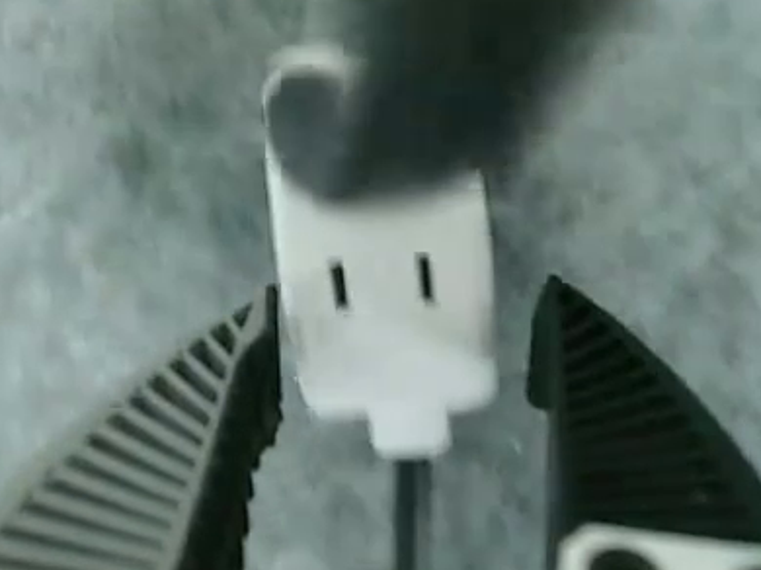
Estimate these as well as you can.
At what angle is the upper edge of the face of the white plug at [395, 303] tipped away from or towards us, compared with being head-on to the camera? towards by 9°
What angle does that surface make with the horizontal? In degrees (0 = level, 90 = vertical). 6°
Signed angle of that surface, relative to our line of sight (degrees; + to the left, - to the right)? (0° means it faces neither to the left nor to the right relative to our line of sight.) 3
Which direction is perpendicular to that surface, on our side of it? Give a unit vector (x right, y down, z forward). [-0.06, 0.14, -0.99]
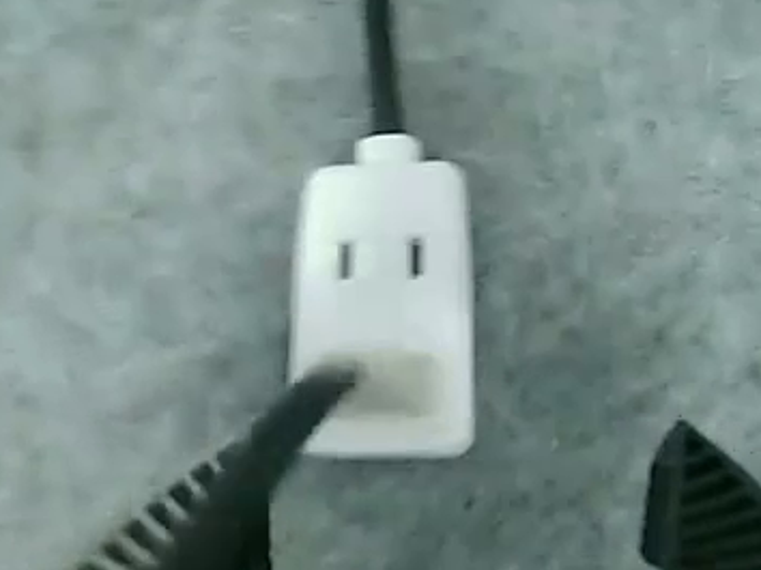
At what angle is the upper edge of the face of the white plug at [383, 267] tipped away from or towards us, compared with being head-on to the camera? away by 22°
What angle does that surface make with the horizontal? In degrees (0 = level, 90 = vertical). 5°
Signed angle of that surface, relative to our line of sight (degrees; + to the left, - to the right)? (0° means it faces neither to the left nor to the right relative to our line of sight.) 7
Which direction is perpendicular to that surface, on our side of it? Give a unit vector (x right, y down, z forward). [-0.11, -0.36, -0.93]
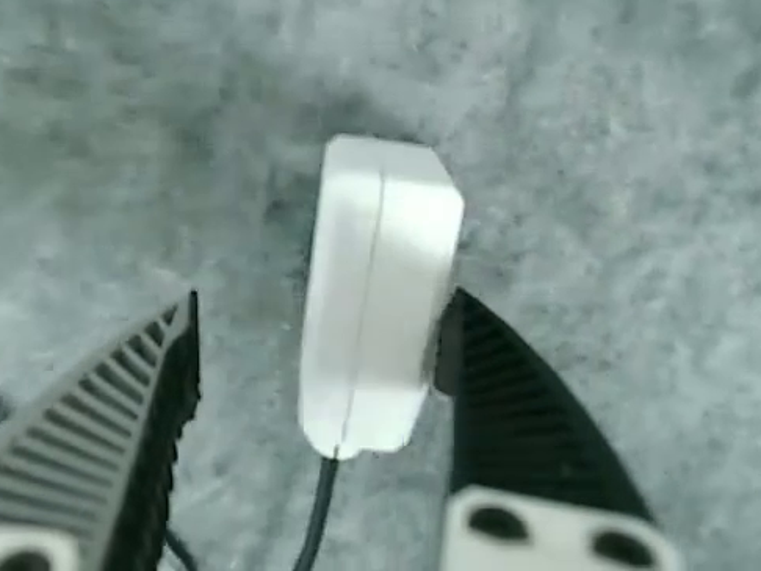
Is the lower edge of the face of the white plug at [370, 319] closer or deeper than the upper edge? deeper
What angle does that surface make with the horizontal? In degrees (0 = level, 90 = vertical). 3°
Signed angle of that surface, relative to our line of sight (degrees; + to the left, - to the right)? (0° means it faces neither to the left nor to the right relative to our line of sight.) 1
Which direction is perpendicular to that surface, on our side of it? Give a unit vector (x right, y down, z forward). [0.01, 0.45, -0.89]
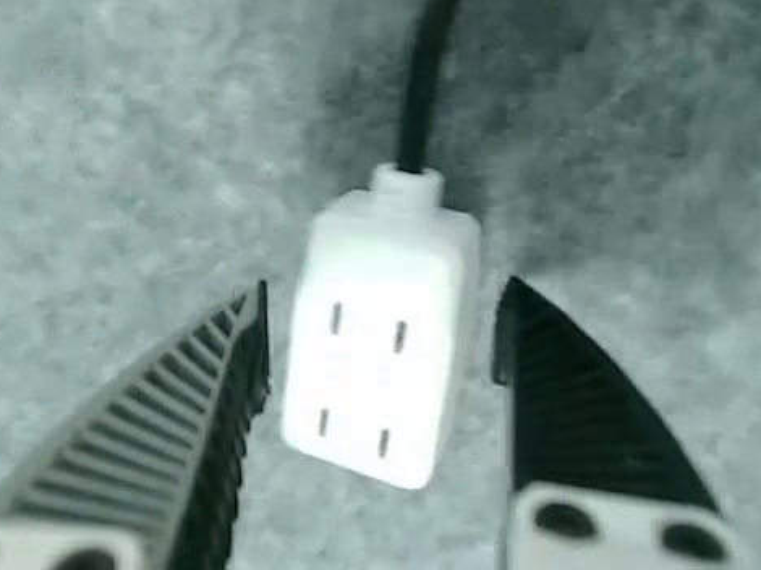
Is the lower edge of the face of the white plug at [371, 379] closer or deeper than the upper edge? deeper
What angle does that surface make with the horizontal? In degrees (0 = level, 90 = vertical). 0°
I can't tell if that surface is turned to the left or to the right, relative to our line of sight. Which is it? left
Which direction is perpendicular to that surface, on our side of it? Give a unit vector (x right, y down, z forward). [-0.32, 0.36, -0.88]
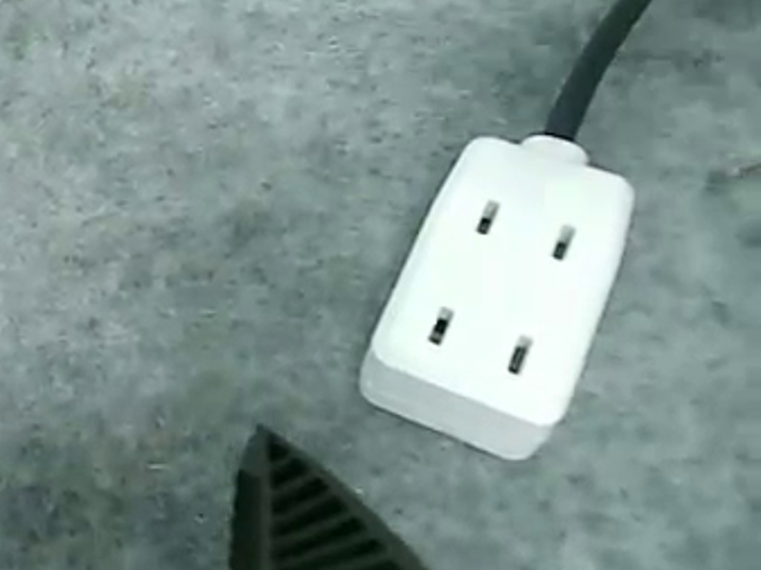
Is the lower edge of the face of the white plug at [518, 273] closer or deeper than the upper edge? closer
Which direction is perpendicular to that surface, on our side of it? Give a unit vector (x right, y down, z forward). [0.12, -0.46, -0.88]
